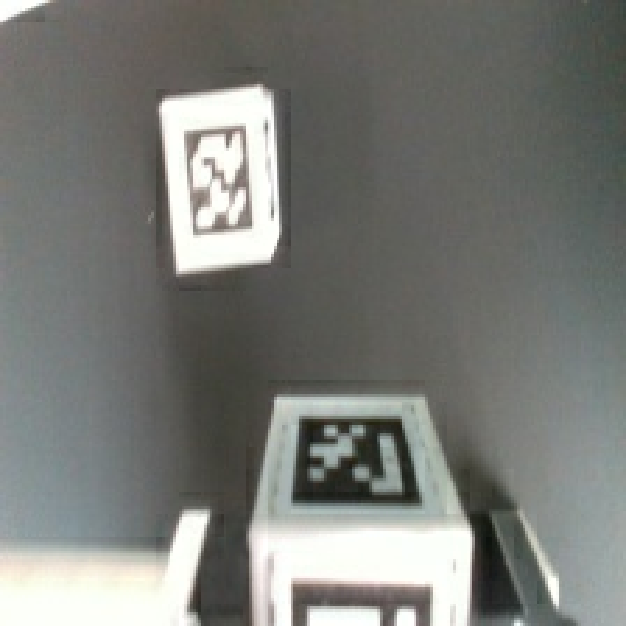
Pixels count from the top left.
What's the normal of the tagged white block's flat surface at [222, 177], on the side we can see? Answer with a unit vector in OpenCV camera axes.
x=-0.01, y=0.24, z=-0.97

